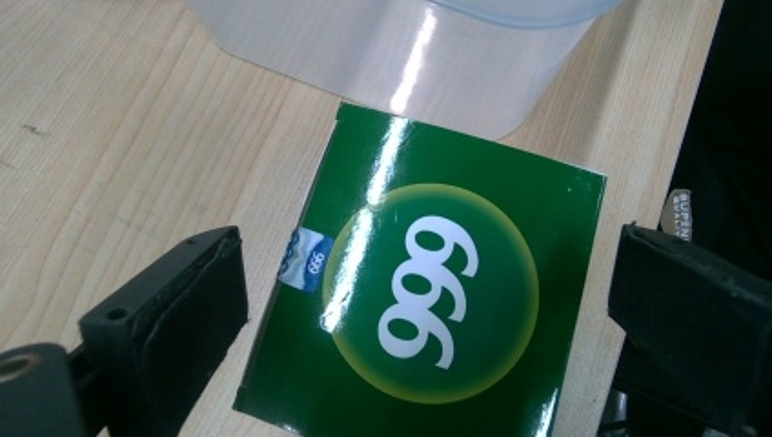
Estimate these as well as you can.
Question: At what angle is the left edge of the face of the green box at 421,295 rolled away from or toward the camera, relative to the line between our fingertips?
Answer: Away by 2°

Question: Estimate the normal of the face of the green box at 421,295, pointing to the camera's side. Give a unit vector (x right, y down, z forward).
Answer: x=-0.03, y=-0.18, z=-0.98

